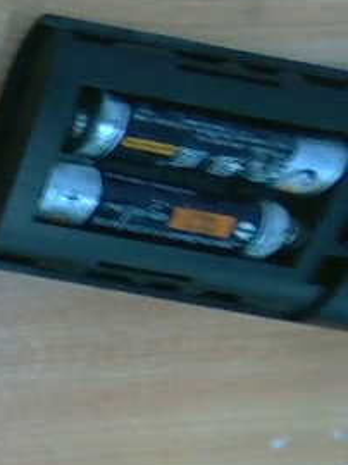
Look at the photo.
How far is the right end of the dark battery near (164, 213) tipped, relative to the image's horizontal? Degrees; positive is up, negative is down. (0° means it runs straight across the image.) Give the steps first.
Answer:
Ends: right (304, 241); left (44, 188)
Result: -11
